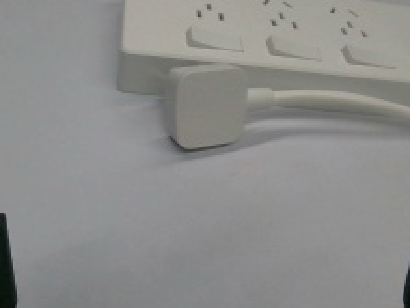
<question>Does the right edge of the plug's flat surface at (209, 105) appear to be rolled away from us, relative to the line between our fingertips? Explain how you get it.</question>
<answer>Normal (right, down, forward): x=0.40, y=0.33, z=-0.86
Line between the fingertips: x=1.00, y=0.01, z=0.05
Result: yes</answer>
